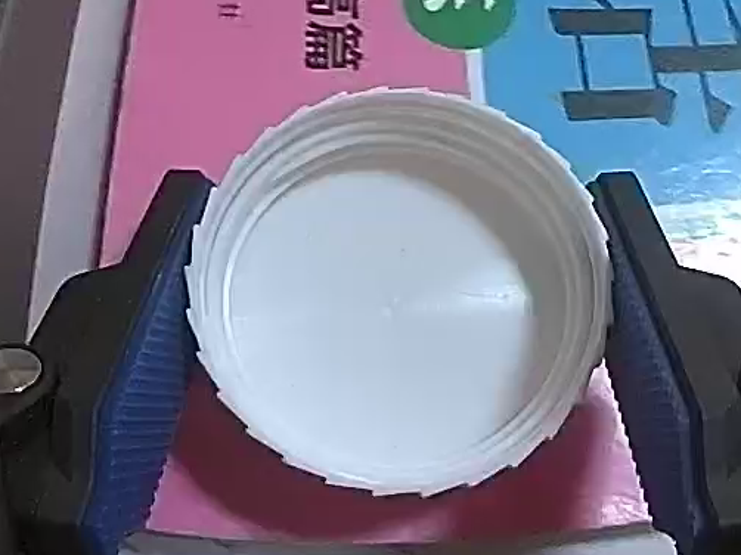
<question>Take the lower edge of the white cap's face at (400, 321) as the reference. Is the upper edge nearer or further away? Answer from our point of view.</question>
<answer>further away</answer>
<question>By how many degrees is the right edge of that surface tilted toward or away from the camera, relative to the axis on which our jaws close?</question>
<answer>away from the camera by 2 deg</answer>
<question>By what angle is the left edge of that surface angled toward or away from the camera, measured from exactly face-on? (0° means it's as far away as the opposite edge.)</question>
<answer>toward the camera by 2 deg</answer>
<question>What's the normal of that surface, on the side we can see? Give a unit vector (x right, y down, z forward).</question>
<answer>[0.00, -0.25, -0.97]</answer>
